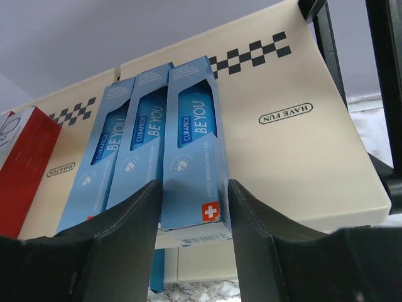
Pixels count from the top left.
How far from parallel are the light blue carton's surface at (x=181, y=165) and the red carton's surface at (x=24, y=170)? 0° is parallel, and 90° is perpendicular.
86°
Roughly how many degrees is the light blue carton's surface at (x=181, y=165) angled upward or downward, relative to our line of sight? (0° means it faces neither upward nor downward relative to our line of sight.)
upward by 37°
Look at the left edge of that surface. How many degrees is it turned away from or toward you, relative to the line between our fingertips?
away from me by 16°
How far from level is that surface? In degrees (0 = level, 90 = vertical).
7°
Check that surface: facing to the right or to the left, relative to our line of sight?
to the left
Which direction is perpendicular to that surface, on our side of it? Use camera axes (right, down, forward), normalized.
[-0.29, -0.61, -0.74]
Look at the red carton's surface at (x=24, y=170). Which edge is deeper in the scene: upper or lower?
the upper edge
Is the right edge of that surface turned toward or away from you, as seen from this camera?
away from me
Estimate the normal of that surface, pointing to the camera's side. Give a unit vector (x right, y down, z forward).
[0.93, -0.26, -0.26]
